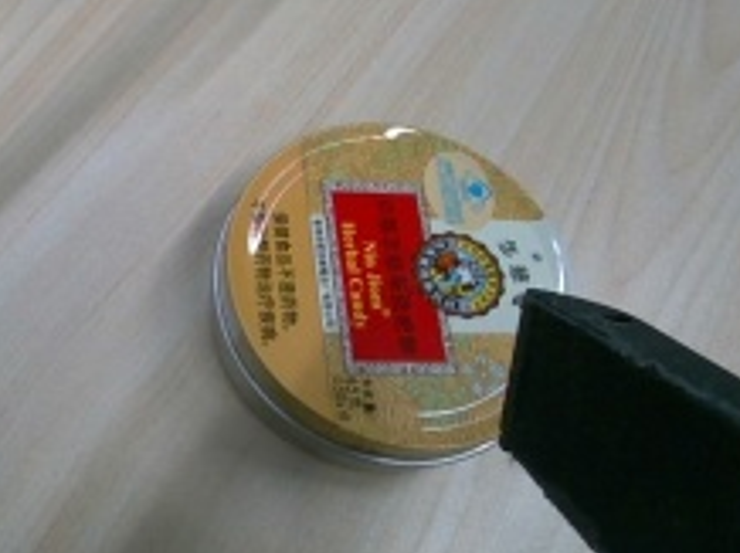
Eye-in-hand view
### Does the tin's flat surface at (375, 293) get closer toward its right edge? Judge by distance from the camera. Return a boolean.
false

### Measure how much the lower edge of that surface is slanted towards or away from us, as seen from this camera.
towards by 25°

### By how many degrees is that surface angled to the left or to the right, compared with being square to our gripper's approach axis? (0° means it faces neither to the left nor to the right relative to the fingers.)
right by 6°

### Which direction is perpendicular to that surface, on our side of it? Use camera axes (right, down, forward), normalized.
(0.33, -0.41, -0.85)

